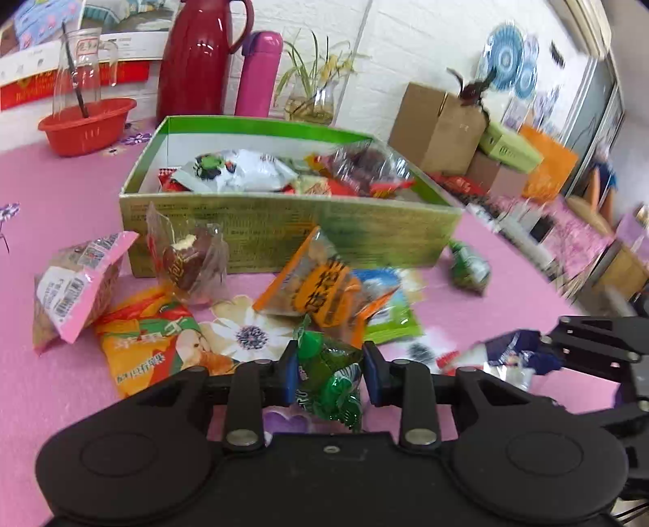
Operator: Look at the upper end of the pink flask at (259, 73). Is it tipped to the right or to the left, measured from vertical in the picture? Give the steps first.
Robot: Ends: upper (267, 31); lower (252, 117)
Result: Right.
